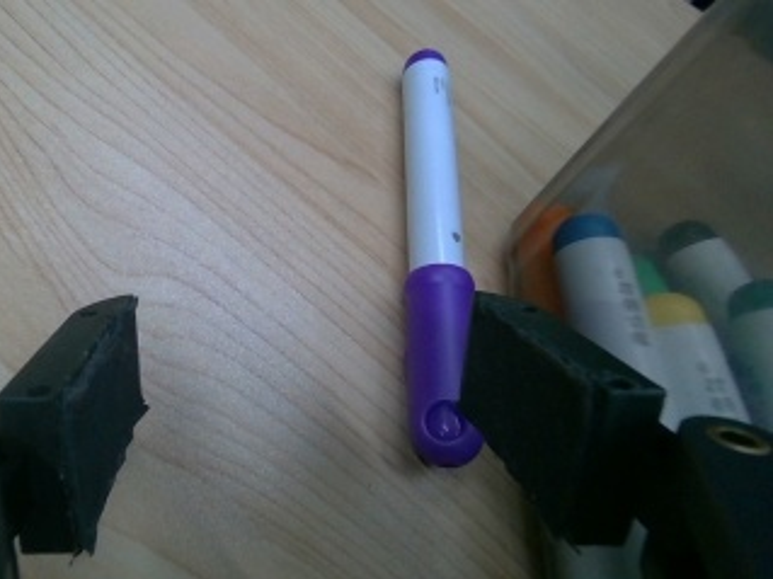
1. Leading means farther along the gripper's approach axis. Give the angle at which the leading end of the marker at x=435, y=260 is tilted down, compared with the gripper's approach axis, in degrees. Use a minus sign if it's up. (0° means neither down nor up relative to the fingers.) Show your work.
Ends: upper x=431, y=48; lower x=437, y=465
Axis, lower to upper (right, down, forward): (0.03, -0.85, 0.52)
Fingers: (-0.23, -0.31, 0.92)
Result: -42
